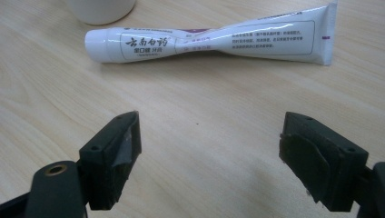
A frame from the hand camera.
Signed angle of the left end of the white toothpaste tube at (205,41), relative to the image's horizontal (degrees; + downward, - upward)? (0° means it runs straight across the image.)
3
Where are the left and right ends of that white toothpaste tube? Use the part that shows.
(85,47) and (335,35)
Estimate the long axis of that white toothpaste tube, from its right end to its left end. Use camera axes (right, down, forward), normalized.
[-1.00, 0.03, 0.07]
